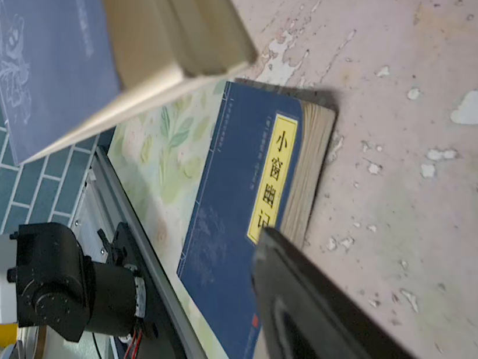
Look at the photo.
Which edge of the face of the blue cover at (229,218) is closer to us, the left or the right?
right
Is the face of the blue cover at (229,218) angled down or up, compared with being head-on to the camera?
up
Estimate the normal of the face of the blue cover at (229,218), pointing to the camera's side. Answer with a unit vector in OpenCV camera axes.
x=-0.83, y=-0.18, z=-0.53
